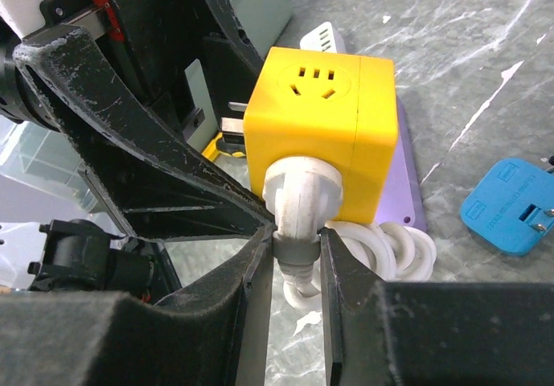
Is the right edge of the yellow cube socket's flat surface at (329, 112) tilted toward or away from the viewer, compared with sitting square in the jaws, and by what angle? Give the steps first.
Normal (right, down, forward): x=-0.03, y=-0.62, z=-0.78
Line between the fingertips: x=0.99, y=0.00, z=-0.11
Result: Away by 3°.
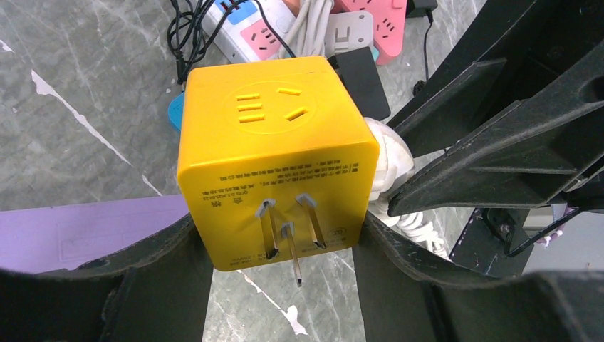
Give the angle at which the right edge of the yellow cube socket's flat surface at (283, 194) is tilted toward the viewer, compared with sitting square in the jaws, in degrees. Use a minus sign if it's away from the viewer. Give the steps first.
Normal (right, down, forward): x=0.20, y=0.69, z=-0.70
Line between the fingertips: x=1.00, y=0.01, z=0.00
Result: -12
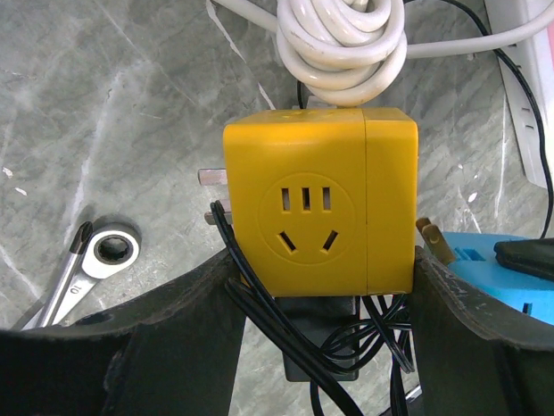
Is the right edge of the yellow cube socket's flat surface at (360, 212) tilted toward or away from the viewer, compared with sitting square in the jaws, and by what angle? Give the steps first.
Normal (right, down, forward): x=-0.16, y=0.28, z=-0.95
Line between the fingertips: x=0.98, y=0.01, z=-0.18
Result: Away by 1°.
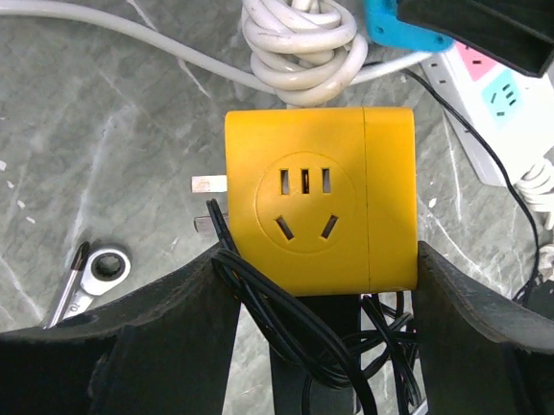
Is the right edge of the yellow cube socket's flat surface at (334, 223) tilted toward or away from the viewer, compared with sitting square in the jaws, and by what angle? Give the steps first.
Normal (right, down, forward): x=-0.13, y=0.17, z=-0.98
Line between the fingertips: x=0.99, y=0.01, z=-0.17
Result: Away by 2°.
